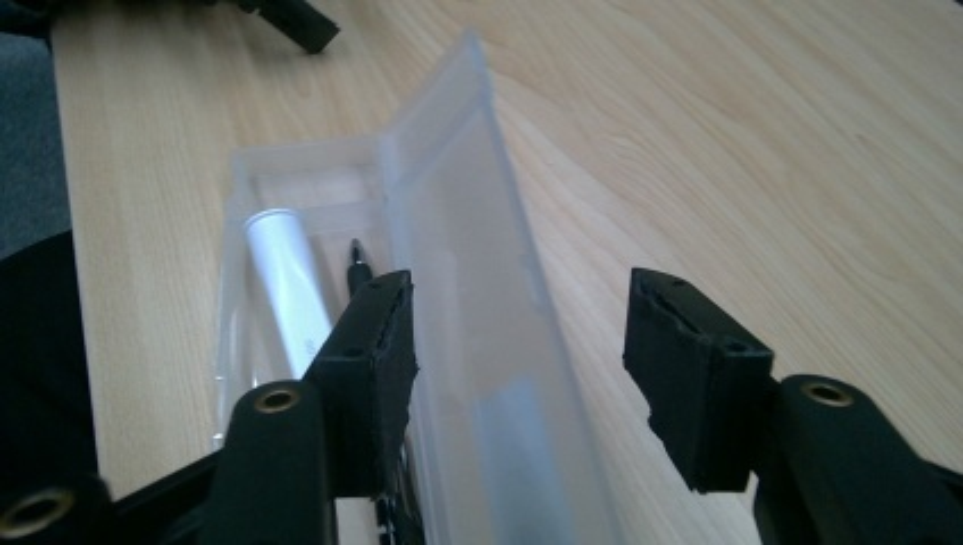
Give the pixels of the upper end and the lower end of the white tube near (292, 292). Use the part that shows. (267, 210) and (316, 372)
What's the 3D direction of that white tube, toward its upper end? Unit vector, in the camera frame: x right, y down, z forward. (-0.40, -0.83, 0.39)
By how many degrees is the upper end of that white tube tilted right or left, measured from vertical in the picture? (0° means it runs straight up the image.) Left by 17°
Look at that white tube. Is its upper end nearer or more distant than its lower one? More distant
